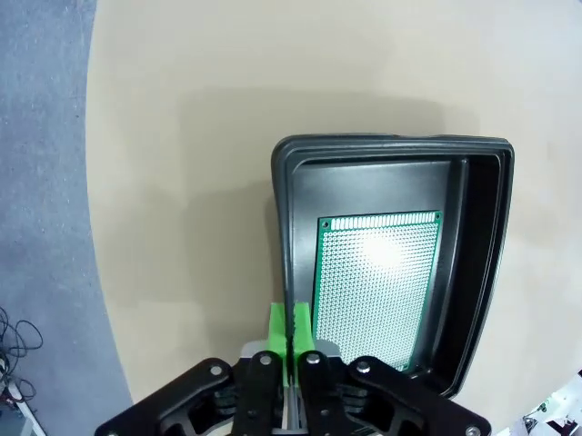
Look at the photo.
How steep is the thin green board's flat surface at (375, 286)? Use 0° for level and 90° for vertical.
1°
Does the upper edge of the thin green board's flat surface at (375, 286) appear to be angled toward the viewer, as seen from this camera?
yes
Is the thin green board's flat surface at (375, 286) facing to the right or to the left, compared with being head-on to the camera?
right
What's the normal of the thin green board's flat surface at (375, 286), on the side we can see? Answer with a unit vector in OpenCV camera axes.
x=0.26, y=0.27, z=-0.93
